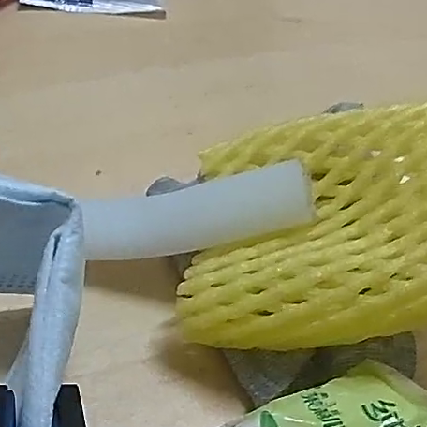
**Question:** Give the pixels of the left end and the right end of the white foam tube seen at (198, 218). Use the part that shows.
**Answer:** (82, 242) and (313, 194)

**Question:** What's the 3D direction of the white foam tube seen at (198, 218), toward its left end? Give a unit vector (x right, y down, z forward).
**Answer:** x=-0.96, y=0.20, z=0.19

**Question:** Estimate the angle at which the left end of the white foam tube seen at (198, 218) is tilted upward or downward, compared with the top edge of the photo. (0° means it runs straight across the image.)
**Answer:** 12° down.

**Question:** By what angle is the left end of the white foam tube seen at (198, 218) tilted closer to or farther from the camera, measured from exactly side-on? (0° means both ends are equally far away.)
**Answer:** 13° farther.

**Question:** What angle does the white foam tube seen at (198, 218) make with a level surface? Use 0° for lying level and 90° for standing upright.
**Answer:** 30°.

